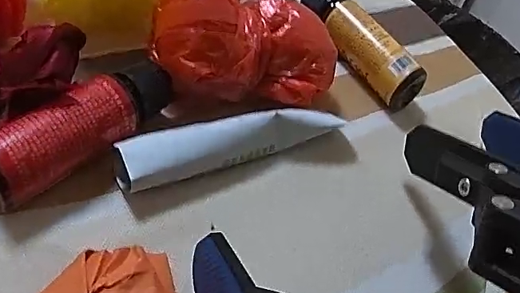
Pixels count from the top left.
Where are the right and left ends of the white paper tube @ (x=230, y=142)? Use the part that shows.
(x=343, y=115) and (x=114, y=168)
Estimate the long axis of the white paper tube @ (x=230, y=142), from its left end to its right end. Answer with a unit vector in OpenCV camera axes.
[0.82, -0.19, 0.55]
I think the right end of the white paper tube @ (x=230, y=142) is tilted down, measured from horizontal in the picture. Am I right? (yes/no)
No.
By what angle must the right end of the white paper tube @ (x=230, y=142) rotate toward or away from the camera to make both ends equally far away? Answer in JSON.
{"turn": "toward", "degrees": 32}
